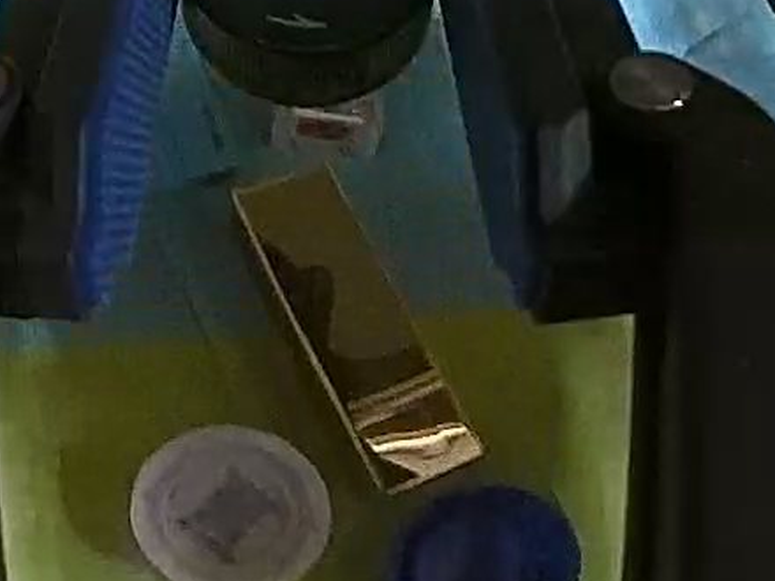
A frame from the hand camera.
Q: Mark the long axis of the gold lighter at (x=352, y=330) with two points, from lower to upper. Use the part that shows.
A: (x=433, y=483) and (x=275, y=172)
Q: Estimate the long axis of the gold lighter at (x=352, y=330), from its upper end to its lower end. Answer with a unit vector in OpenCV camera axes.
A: [0.43, 0.88, -0.18]
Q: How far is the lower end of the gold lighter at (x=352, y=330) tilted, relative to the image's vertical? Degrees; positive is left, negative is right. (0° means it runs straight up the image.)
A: -27
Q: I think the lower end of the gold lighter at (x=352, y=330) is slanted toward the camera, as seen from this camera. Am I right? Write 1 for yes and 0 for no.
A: 1
